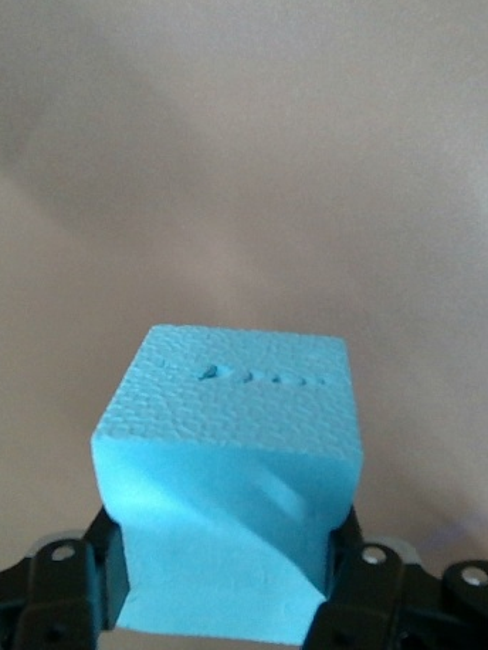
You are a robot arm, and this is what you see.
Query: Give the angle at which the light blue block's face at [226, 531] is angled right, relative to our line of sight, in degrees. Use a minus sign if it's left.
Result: -3
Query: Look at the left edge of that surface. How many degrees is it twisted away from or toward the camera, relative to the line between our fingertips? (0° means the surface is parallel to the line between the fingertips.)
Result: 1° toward
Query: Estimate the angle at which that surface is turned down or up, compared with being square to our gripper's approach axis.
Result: 20° down
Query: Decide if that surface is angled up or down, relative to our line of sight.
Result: down
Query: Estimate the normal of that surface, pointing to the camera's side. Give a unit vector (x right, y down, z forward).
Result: x=-0.02, y=0.43, z=-0.90
